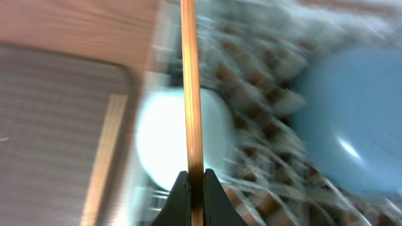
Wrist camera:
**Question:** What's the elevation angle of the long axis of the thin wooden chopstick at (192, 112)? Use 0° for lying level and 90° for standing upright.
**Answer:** 14 degrees.

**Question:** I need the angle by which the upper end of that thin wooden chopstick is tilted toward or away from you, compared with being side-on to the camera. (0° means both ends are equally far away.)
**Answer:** Away from me by 1 degree.

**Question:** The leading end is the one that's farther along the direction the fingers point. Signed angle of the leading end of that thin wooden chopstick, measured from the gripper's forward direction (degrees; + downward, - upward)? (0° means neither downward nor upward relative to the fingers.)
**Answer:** -65

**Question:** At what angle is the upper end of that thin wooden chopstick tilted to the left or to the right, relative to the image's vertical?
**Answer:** To the left by 3 degrees.

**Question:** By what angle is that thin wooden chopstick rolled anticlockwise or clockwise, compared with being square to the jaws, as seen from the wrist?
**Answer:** Anticlockwise by 3 degrees.

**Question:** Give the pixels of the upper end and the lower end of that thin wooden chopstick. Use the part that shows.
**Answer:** (187, 0) and (198, 225)

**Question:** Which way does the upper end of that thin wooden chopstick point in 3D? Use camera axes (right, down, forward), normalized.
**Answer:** (-0.05, -1.00, 0.01)

